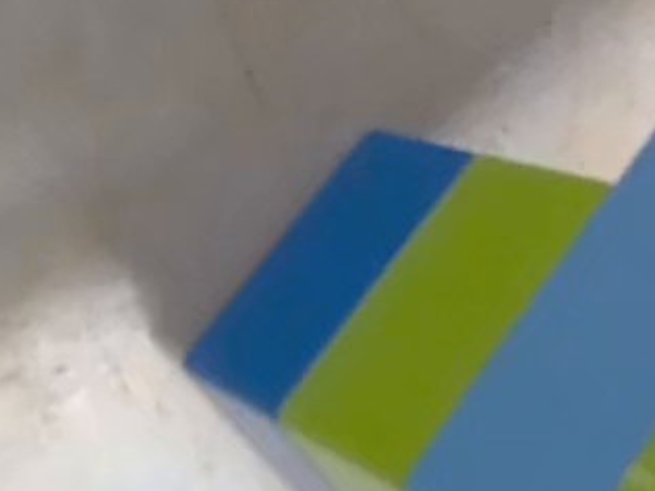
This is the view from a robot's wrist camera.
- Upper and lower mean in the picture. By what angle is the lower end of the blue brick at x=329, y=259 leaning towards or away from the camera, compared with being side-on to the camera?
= towards by 4 degrees
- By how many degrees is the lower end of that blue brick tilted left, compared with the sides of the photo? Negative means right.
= 38
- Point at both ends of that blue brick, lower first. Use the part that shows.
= x=221, y=398 and x=434, y=125
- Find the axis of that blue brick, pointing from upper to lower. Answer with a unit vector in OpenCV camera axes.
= (-0.64, 0.76, -0.08)
